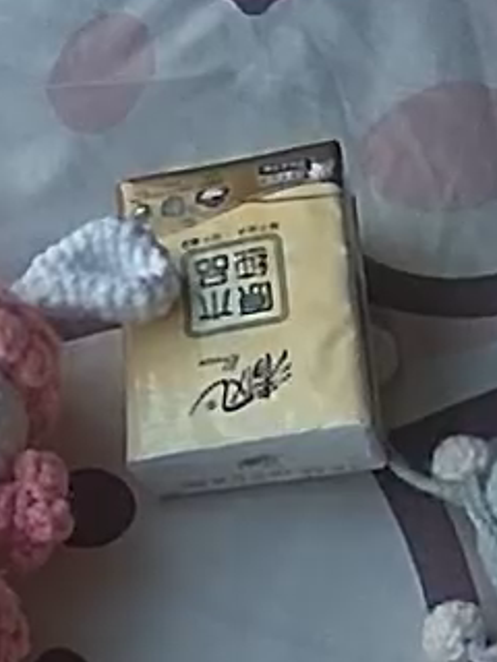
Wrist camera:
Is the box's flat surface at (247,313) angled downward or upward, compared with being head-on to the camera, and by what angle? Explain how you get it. Normal (right, down, forward): [-0.24, -0.46, -0.85]
Result: 29° upward
